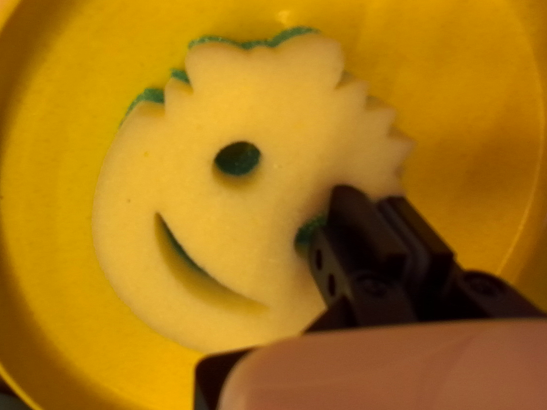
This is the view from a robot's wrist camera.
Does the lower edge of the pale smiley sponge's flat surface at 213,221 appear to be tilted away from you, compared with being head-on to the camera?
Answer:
yes
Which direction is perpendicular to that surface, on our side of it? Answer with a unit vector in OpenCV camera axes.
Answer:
[0.16, 0.28, -0.95]
